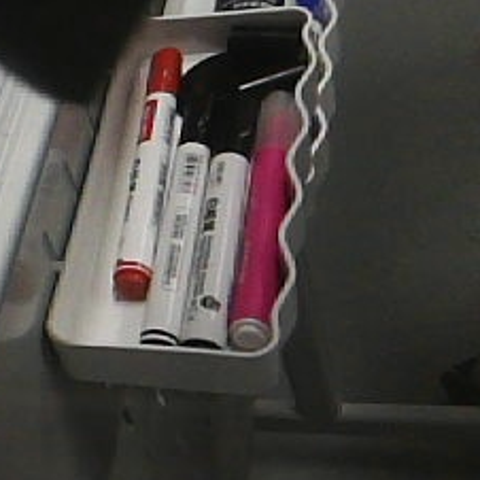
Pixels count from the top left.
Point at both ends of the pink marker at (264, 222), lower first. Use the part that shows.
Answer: (246, 350) and (282, 92)
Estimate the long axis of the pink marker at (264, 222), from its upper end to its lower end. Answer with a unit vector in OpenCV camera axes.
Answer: (-0.11, 0.76, -0.64)
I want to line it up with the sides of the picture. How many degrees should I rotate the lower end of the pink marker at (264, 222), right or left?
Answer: Turn it right by 8 deg
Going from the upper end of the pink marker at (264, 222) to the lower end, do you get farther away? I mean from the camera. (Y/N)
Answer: N
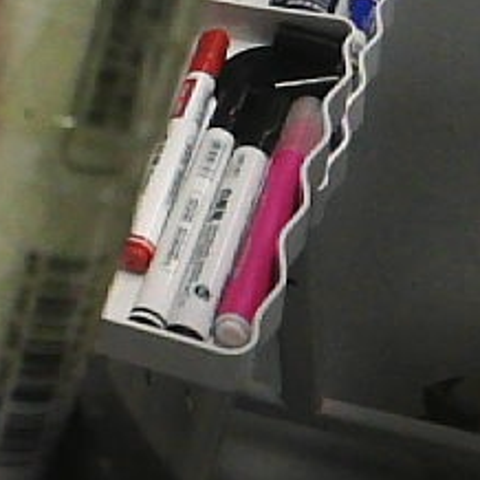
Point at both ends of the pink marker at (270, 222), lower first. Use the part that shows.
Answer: (227, 347) and (313, 97)
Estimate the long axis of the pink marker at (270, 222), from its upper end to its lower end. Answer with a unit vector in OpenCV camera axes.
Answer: (-0.27, 0.74, -0.62)
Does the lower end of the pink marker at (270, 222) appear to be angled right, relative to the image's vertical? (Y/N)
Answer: N
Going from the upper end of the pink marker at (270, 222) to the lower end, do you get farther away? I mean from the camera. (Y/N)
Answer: N
